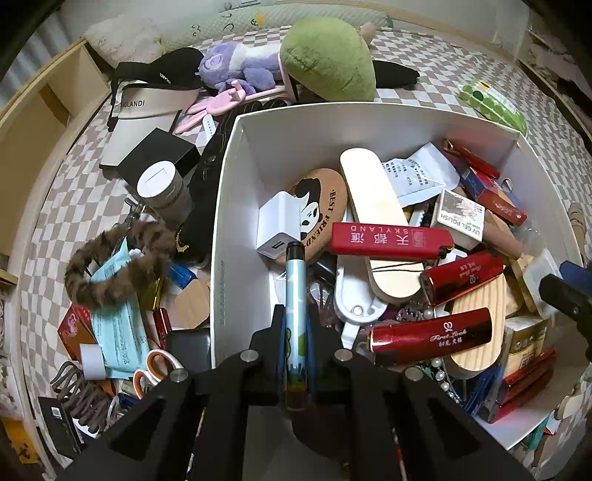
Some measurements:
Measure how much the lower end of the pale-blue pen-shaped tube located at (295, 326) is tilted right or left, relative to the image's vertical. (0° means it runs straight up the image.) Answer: 0 degrees
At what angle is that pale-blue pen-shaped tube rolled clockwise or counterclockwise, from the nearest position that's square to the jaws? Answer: 0 degrees
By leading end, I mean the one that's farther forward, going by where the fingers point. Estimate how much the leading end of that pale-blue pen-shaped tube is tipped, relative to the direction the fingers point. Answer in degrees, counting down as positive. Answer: -55
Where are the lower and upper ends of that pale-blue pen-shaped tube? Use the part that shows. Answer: (295, 409) and (295, 241)
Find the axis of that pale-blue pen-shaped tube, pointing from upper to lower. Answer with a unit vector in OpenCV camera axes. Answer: x=0.00, y=0.92, z=-0.38
